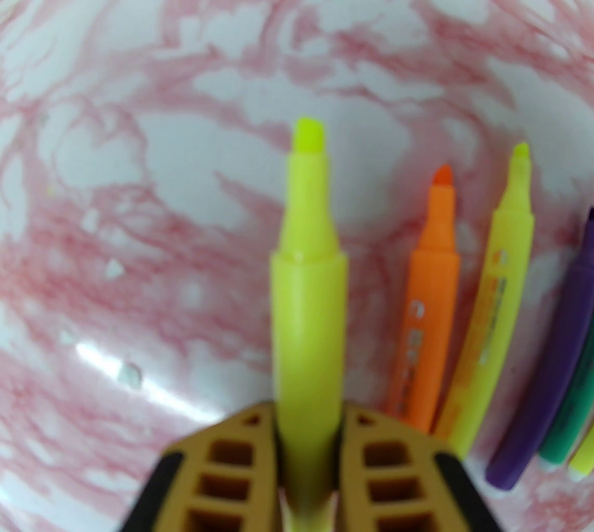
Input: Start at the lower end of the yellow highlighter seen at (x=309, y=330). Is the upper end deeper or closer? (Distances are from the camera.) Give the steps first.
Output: Ends: upper (x=309, y=118); lower (x=309, y=531)
Axis, lower to upper (right, down, forward): x=0.00, y=-0.99, z=-0.12
Result: Closer
